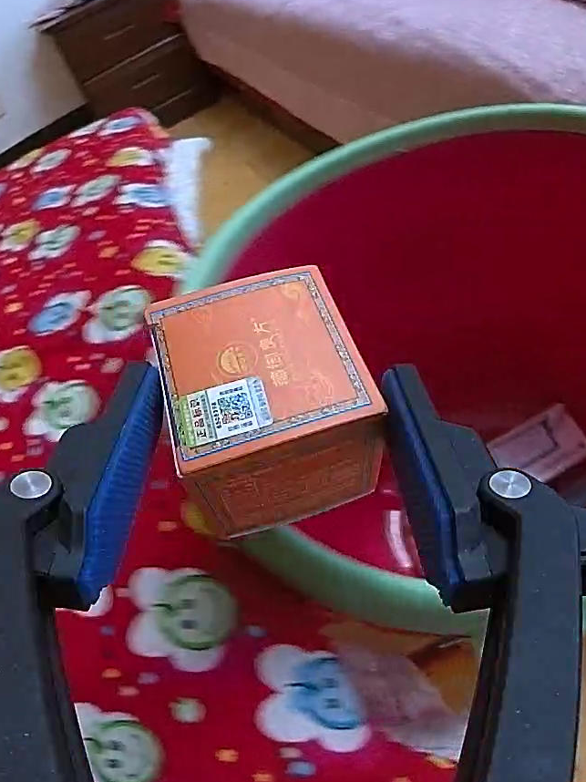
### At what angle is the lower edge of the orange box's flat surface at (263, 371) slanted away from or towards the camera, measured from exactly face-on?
33 deg towards

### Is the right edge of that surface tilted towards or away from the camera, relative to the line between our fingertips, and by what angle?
8 deg towards

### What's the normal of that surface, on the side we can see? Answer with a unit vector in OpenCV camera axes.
[-0.11, -0.51, -0.86]

